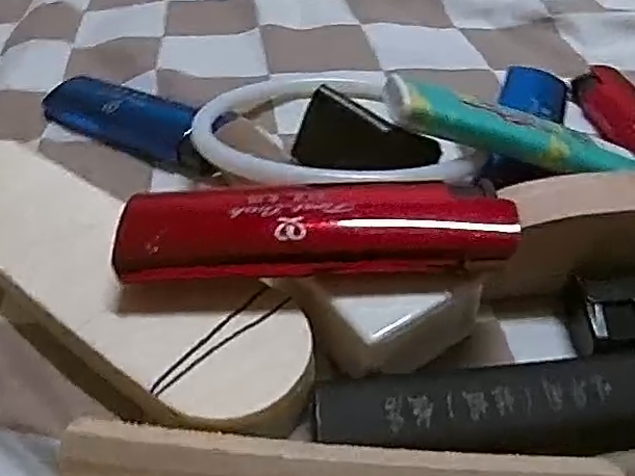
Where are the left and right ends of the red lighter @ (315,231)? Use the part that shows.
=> (111,242) and (519,227)
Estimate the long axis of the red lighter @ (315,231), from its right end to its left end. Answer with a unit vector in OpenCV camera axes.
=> x=-1.00, y=0.04, z=0.04
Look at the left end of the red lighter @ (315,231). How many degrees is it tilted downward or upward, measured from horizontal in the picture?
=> 2° down
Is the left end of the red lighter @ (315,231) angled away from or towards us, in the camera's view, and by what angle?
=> 3° away
